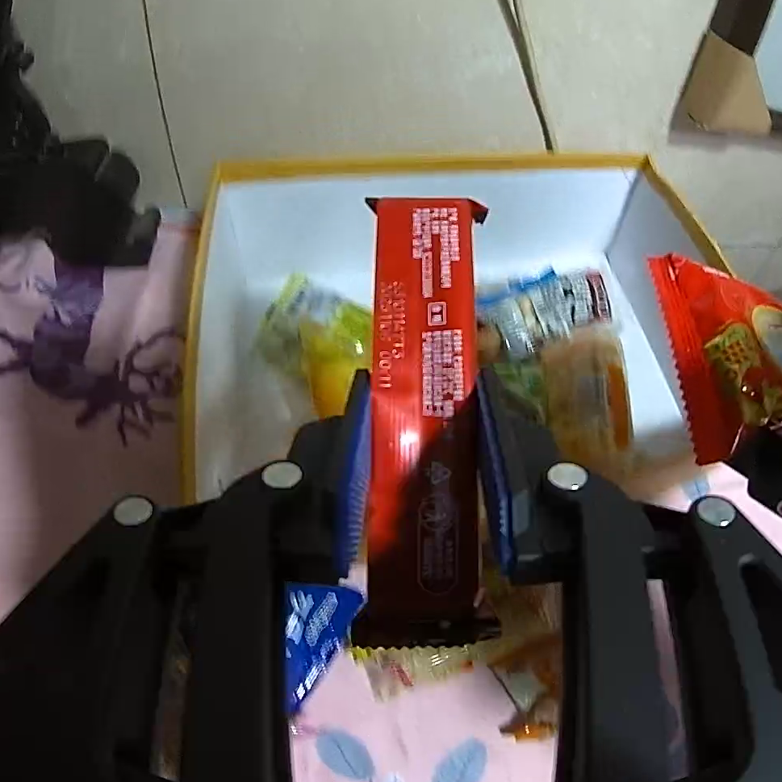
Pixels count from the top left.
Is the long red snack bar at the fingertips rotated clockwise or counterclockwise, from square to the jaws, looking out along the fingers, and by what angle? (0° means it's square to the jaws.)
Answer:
2° CW
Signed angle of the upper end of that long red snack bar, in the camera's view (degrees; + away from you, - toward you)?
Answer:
8
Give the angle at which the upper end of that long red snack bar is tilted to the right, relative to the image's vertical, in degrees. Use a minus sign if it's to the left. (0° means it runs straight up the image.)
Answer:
2
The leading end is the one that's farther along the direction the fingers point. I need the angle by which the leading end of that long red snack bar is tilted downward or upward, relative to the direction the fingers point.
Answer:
49° up
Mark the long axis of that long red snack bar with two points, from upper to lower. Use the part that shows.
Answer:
x=428, y=198 and x=416, y=648
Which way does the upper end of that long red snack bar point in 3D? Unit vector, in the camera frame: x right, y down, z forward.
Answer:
(0.05, -0.98, 0.17)
